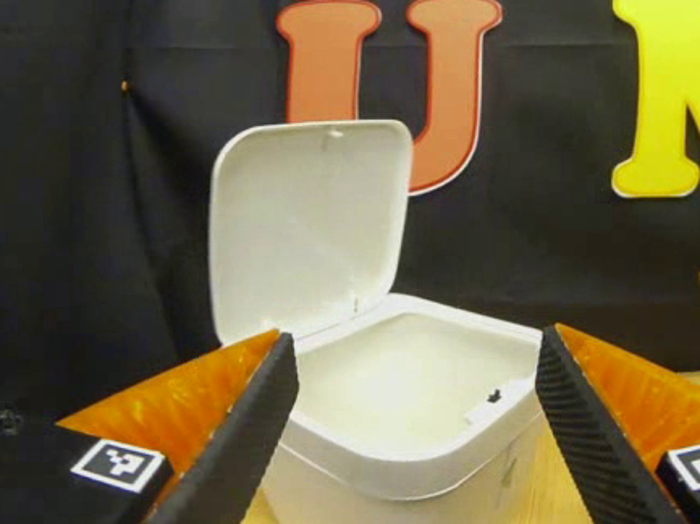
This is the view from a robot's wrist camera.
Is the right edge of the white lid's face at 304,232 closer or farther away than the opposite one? Farther away
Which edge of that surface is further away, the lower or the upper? The lower edge
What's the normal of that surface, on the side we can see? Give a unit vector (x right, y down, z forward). [0.72, 0.37, -0.59]
